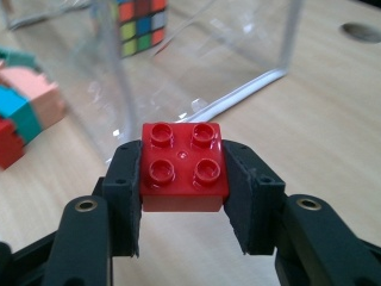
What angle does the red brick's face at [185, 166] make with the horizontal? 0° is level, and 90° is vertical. 3 deg
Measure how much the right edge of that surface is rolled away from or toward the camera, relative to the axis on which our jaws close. 2 deg toward
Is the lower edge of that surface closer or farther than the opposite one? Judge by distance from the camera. Closer
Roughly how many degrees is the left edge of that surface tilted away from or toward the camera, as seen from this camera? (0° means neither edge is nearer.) 4 deg toward
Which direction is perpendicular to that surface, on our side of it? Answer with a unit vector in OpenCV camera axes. x=0.07, y=-0.61, z=-0.79
